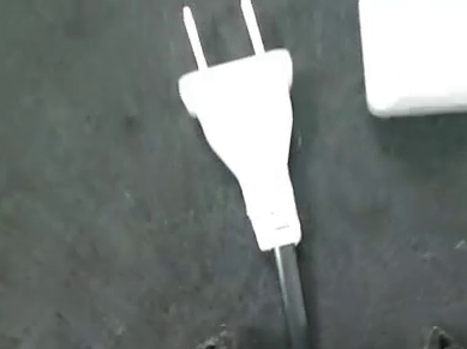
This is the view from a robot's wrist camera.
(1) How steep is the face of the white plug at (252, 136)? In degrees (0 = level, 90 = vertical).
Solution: 5 degrees.
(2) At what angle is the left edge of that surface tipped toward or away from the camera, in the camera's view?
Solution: 2 degrees away from the camera.
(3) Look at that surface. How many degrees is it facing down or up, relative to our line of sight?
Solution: 8 degrees up.
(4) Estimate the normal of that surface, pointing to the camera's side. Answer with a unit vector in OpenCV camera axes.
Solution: (-0.08, -0.07, -0.99)
